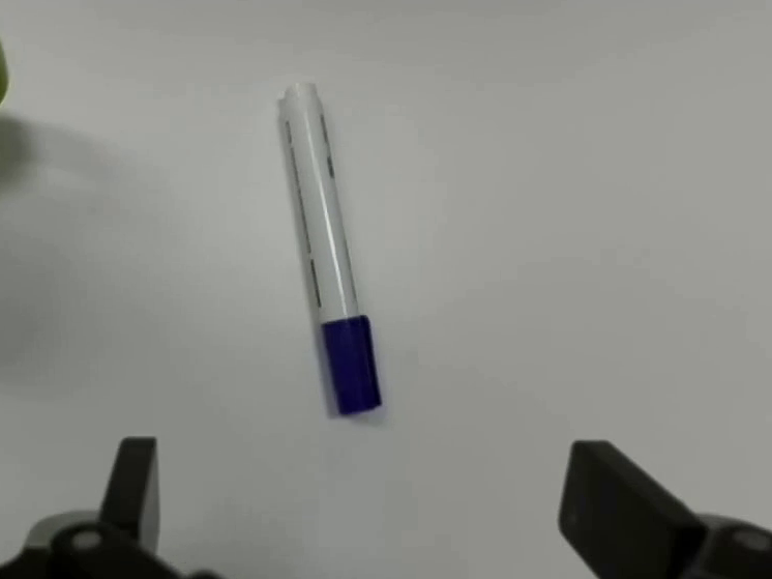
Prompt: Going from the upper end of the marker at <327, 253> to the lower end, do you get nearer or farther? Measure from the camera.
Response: Nearer

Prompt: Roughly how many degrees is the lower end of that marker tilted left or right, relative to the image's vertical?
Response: 11 deg right

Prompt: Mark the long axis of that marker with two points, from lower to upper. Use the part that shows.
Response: <359, 413> and <294, 85>

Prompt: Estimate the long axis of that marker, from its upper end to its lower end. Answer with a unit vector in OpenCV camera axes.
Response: x=0.20, y=0.97, z=-0.12

